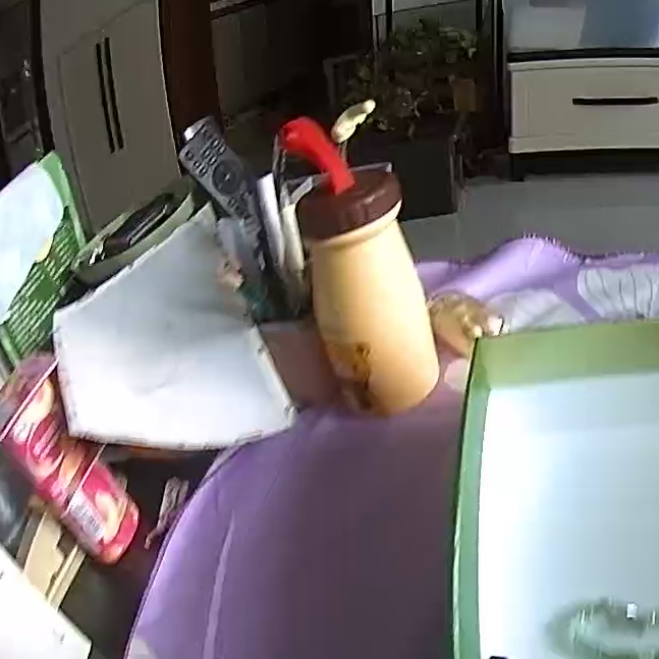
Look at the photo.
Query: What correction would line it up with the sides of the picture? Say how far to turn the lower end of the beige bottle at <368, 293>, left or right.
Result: turn it left by 13°
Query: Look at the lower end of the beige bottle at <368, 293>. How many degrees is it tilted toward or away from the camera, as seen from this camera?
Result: away by 23°
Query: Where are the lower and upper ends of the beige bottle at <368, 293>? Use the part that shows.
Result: <400, 412> and <345, 173>
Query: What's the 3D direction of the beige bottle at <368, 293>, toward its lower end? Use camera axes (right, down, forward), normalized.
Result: (0.31, 0.86, 0.41)
